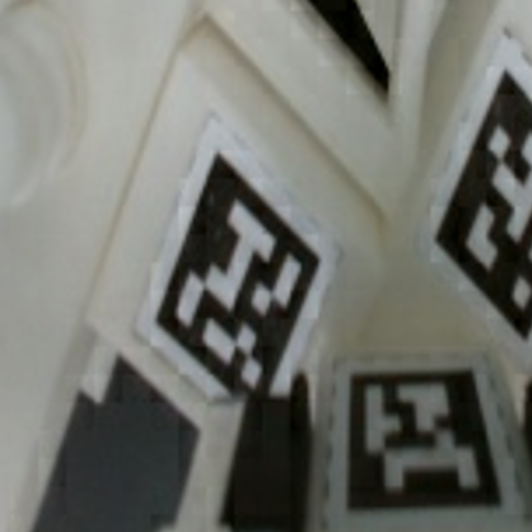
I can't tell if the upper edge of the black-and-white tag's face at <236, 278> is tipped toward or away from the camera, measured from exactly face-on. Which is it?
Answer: Toward
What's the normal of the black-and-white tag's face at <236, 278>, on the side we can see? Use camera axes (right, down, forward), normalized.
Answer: [-0.15, 0.35, -0.92]
